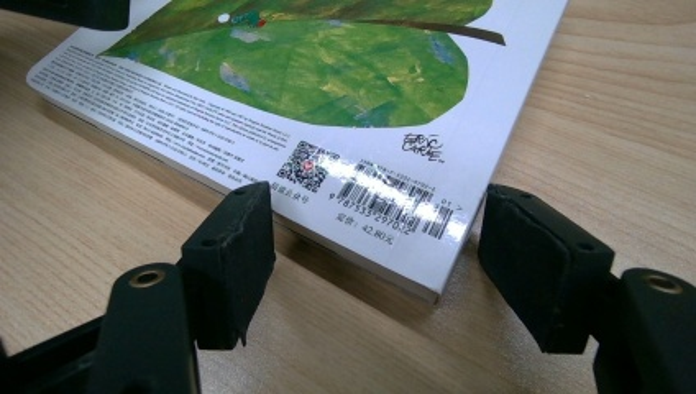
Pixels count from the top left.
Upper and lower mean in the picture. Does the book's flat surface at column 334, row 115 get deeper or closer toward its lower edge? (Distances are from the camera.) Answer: Closer
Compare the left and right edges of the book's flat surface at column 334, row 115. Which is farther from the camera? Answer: Left
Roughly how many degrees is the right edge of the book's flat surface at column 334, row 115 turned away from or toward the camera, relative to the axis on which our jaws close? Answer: Toward by 7 degrees
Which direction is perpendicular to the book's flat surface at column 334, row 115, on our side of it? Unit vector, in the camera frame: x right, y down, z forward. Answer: [-0.11, -0.44, -0.89]
